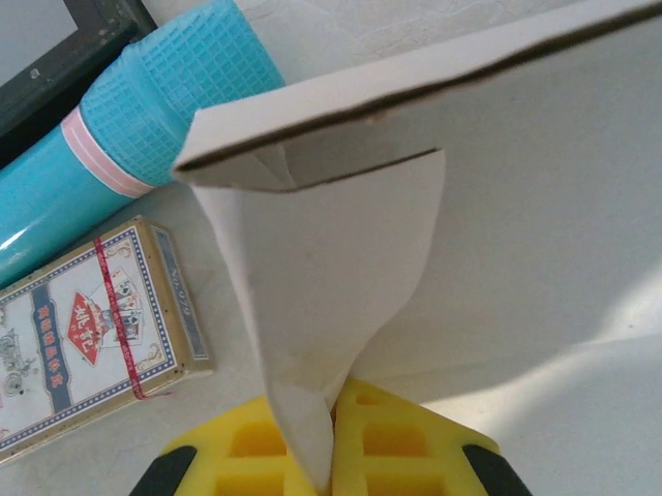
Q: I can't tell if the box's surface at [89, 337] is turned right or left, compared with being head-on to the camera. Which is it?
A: left
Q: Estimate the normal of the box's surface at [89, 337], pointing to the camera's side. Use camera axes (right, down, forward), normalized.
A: (-0.21, -0.22, -0.95)
